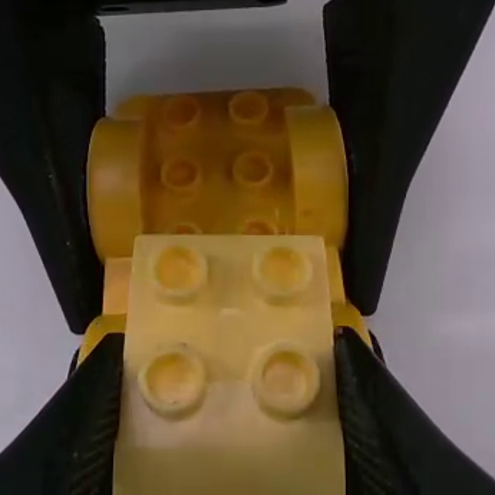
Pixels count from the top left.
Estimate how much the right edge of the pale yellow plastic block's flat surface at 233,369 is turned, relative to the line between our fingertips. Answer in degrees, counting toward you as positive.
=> -1
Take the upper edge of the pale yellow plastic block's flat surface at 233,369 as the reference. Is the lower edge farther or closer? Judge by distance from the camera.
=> closer
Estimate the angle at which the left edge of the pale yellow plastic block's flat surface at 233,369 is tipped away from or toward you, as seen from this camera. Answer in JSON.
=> {"direction": "toward", "degrees": 1}
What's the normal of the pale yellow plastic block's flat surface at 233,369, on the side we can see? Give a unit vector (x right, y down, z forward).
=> x=0.03, y=-0.39, z=-0.92
